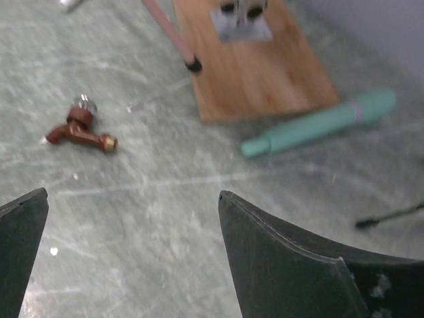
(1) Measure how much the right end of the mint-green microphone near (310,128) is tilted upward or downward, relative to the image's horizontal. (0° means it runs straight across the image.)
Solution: 19 degrees up
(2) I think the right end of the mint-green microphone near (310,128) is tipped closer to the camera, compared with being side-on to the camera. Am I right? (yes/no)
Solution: no
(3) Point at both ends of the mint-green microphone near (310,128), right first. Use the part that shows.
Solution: (396,97) and (242,152)
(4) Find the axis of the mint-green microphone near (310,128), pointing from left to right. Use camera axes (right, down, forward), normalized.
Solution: x=0.90, y=-0.32, z=0.28
